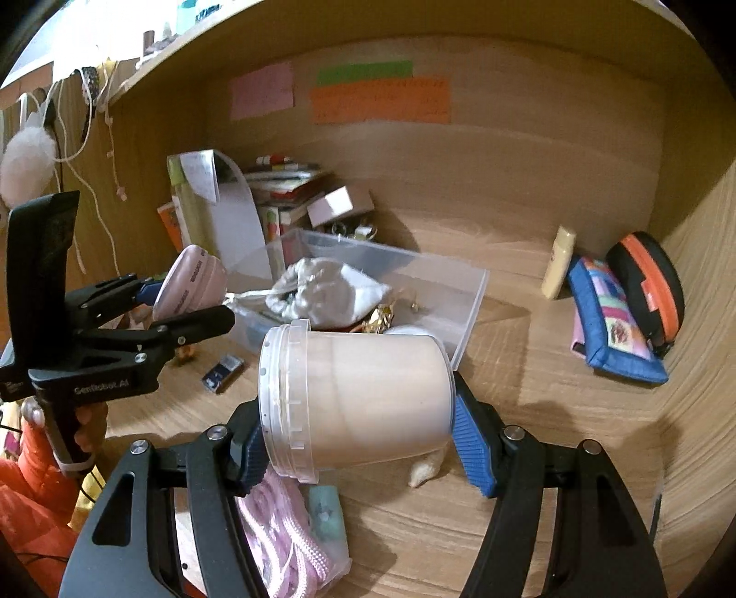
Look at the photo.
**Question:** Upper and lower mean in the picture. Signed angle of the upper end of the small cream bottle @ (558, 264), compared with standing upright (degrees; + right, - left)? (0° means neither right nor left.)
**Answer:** 0

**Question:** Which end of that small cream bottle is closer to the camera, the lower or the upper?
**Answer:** Upper.

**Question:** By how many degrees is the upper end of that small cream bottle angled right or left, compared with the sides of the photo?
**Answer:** Right by 17 degrees.

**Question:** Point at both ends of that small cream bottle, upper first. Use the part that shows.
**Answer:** (568, 228) and (547, 299)

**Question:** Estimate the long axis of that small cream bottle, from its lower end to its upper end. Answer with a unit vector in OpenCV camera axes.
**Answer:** x=-0.08, y=-0.78, z=-0.62

